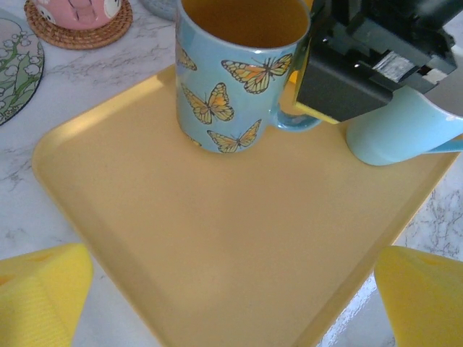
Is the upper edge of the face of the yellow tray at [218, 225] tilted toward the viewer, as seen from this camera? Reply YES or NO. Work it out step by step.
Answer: Normal (right, down, forward): x=0.17, y=-0.39, z=-0.90
Result: NO
